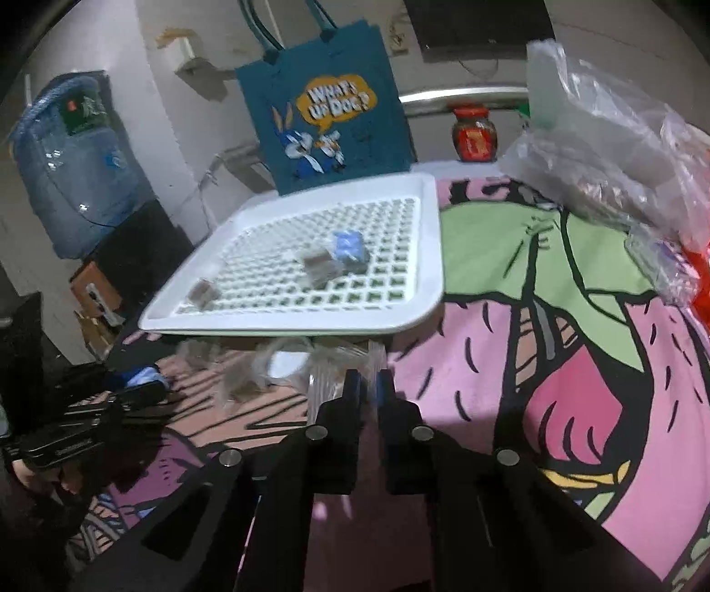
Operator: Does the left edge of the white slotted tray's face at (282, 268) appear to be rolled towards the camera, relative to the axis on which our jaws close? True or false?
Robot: False.
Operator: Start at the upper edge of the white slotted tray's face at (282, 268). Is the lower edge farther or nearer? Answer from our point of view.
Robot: Nearer.
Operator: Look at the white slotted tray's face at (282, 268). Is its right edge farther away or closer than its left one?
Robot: Closer.
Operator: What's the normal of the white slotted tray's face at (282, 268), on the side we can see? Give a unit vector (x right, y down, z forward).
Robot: [-0.27, -0.73, -0.63]
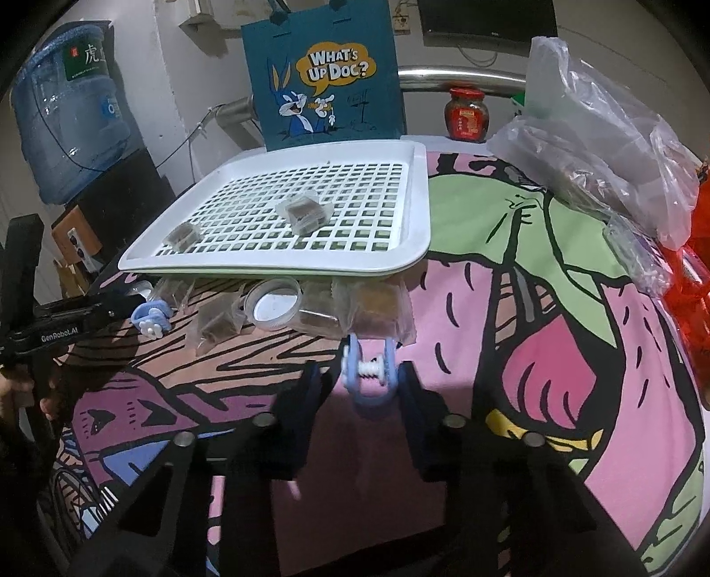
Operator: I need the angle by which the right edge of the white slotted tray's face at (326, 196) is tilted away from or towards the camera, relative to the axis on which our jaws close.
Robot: 8° towards the camera.
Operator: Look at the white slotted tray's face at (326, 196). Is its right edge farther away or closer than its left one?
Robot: Closer.
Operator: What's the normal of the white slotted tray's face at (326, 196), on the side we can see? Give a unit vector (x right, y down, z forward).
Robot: [-0.13, -0.69, -0.71]
